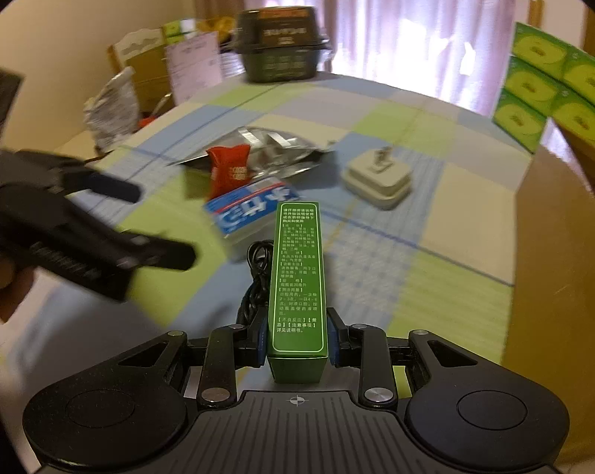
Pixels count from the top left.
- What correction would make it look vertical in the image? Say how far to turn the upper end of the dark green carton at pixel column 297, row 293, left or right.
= Turn it 1 degree left.
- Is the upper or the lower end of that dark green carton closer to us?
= The lower end.
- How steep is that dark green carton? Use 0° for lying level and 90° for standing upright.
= 1 degree.
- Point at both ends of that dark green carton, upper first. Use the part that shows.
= column 299, row 202 and column 296, row 383
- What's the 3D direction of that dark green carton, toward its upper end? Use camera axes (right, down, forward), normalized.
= (0.01, -0.75, 0.66)
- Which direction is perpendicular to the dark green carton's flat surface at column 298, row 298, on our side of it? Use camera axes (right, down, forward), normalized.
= (0.03, -0.66, -0.75)
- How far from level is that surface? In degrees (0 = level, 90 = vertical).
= 3 degrees.
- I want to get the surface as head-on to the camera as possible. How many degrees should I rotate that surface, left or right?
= Turn it 2 degrees left.
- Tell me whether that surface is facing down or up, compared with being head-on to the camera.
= Up.
